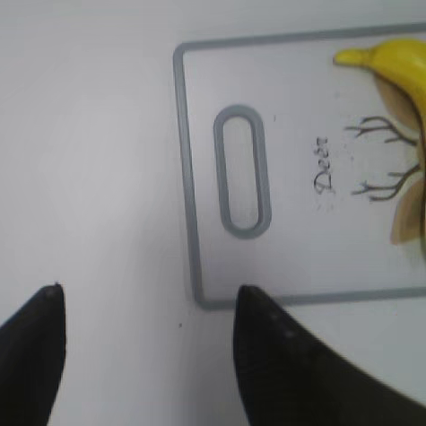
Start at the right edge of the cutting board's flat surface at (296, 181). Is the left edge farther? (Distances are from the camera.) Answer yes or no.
no
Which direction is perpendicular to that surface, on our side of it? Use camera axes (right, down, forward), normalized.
(0.13, 0.03, -0.99)
